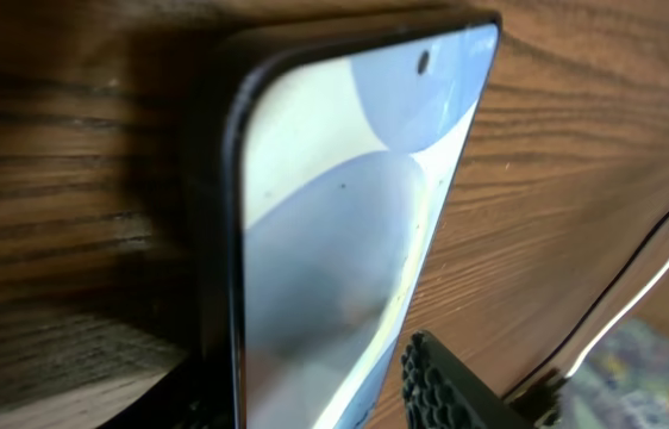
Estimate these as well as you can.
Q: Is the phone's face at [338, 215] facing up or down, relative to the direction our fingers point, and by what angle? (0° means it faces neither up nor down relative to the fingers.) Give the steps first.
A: Normal (right, down, forward): x=0.68, y=0.46, z=-0.57
Fingers: x=-0.07, y=-0.44, z=0.90
Result: Down by 10 deg
